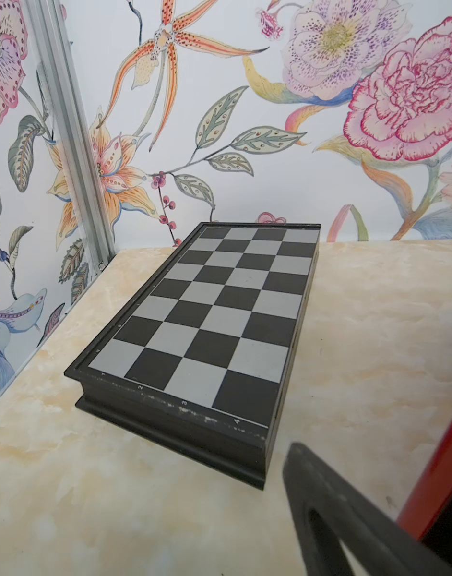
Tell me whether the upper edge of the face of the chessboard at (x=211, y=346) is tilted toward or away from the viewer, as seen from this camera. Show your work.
Normal (right, down, forward): (-0.05, -0.85, -0.52)
Result: away from the viewer
